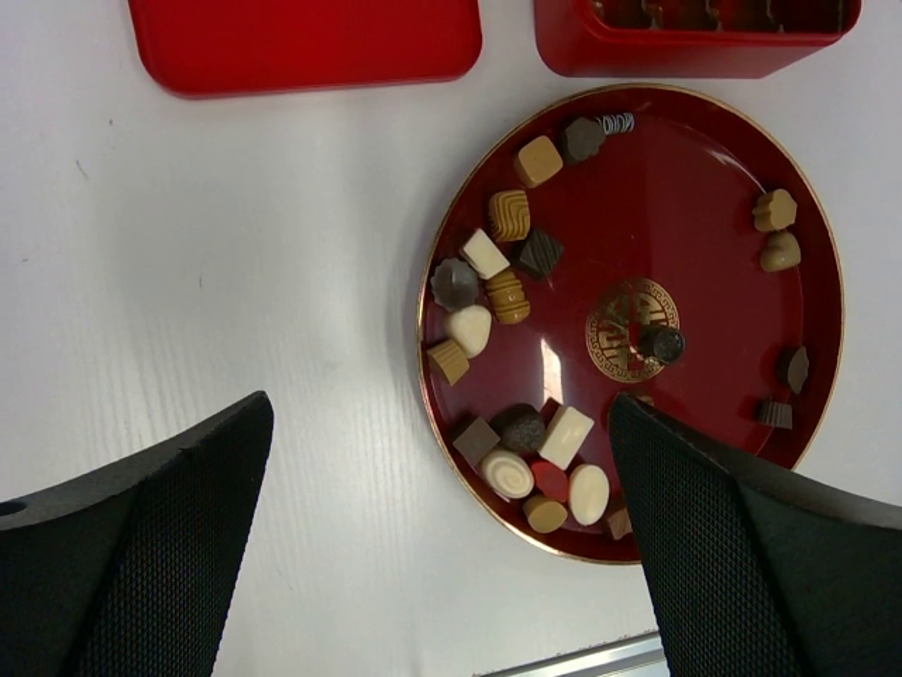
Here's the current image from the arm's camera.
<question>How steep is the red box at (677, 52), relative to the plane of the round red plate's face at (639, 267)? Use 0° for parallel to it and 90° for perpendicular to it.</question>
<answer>2°.</answer>
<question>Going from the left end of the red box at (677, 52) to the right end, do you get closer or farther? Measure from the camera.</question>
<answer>Farther.</answer>
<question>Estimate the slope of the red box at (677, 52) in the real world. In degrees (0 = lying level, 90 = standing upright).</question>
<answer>2°.</answer>
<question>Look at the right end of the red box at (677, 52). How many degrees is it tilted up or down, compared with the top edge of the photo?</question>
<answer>0°.</answer>
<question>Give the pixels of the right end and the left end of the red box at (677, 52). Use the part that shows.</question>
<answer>(847, 52) and (532, 52)</answer>
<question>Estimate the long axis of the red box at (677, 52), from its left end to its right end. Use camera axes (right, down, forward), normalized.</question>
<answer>[0.98, -0.11, 0.19]</answer>
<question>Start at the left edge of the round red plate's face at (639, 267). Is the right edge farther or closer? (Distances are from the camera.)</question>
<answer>Farther.</answer>
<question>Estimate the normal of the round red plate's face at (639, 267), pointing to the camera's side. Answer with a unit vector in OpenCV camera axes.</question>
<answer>[0.24, 0.08, -0.97]</answer>
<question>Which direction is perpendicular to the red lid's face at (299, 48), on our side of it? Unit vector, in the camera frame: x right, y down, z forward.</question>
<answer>[0.23, 0.06, -0.97]</answer>
